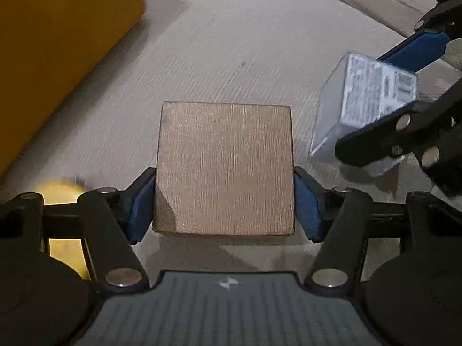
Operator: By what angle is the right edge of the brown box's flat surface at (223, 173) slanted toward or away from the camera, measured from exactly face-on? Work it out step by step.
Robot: Normal (right, down, forward): x=-0.02, y=-0.24, z=-0.97
Result: 2° toward
